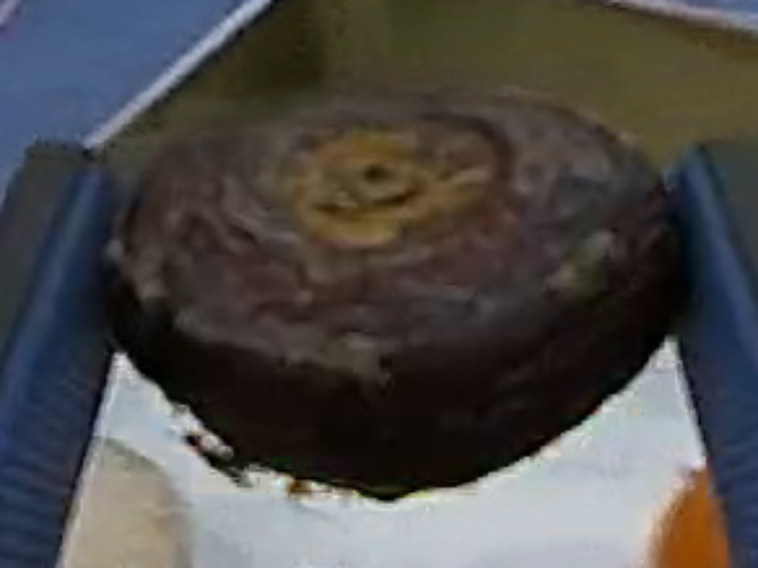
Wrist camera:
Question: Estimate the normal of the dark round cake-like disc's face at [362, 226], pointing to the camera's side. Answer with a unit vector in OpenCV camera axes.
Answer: [-0.07, -0.69, -0.72]

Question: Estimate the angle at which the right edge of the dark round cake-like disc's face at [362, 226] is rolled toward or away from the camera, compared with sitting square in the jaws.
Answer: 4 degrees toward.

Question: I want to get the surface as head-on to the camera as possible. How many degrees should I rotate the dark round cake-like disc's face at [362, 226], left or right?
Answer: Turn it 6 degrees right.

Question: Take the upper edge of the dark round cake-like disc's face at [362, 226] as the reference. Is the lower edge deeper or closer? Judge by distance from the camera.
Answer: Closer.

